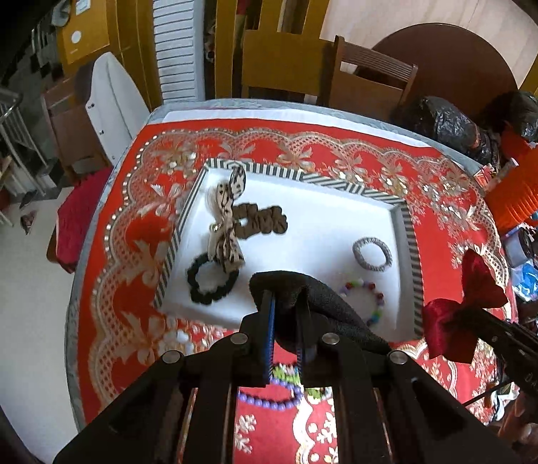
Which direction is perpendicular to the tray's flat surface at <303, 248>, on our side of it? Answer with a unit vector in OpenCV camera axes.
(0.09, -0.48, -0.87)
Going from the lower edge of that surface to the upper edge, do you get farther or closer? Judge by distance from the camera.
farther
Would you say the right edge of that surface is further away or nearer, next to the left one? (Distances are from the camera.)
further away
